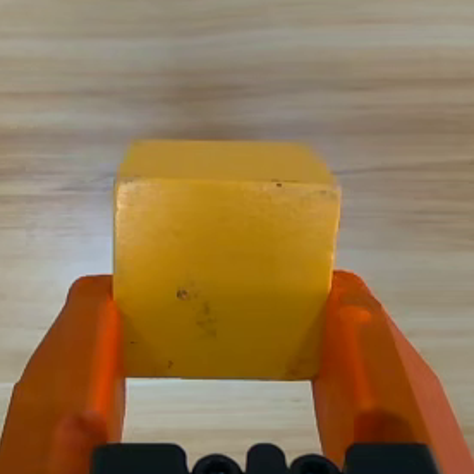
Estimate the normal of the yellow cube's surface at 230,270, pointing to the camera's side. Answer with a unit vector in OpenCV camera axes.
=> x=0.05, y=0.33, z=-0.94
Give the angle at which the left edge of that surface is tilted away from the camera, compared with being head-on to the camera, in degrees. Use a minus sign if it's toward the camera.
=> -3
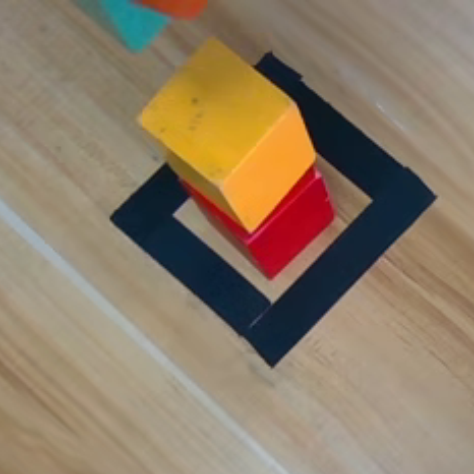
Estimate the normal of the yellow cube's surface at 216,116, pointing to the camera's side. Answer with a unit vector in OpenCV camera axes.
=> x=-0.23, y=-0.42, z=-0.88
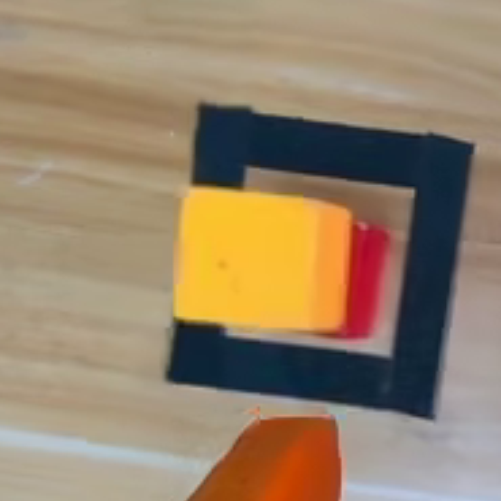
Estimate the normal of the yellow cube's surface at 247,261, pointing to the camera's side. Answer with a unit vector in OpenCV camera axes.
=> x=-0.33, y=-0.10, z=-0.94
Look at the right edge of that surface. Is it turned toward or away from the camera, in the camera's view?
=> toward
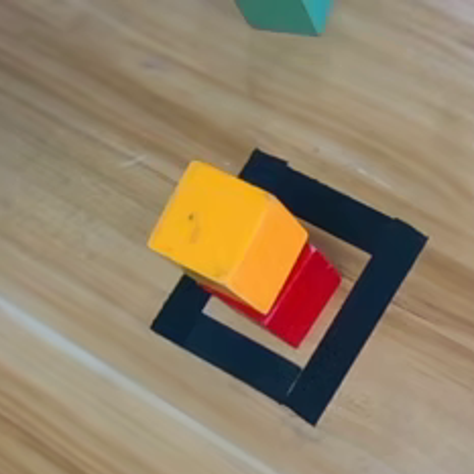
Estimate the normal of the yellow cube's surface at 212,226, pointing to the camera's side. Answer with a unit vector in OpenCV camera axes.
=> x=-0.38, y=-0.41, z=-0.83
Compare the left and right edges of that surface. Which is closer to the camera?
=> right
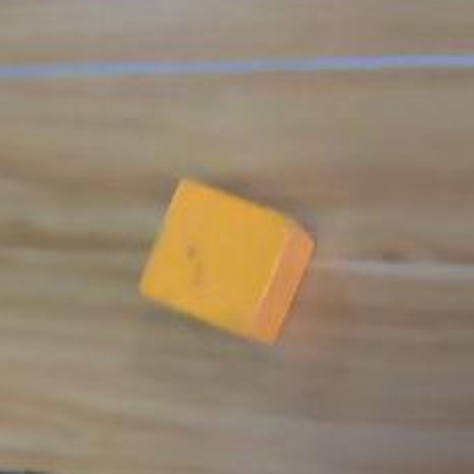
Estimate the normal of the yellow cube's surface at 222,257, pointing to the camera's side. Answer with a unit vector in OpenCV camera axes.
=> x=-0.27, y=-0.17, z=-0.95
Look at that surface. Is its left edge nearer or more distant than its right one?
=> more distant
